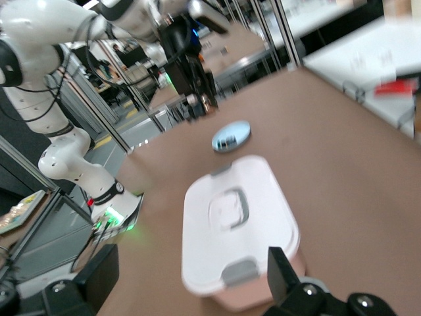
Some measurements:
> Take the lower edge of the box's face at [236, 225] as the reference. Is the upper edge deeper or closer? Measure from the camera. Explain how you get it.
Normal (right, down, forward): x=-0.48, y=-0.72, z=-0.50
Result: deeper
